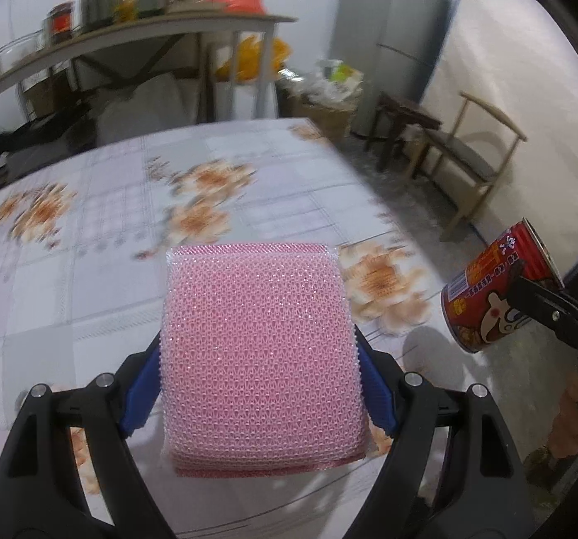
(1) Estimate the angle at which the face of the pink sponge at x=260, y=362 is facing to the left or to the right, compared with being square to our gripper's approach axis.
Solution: Right by 3 degrees.
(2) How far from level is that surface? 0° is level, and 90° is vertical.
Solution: 8 degrees.
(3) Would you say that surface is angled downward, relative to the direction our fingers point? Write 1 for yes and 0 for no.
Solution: 0
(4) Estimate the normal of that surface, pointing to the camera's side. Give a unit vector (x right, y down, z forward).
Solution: [0.15, -0.48, -0.86]
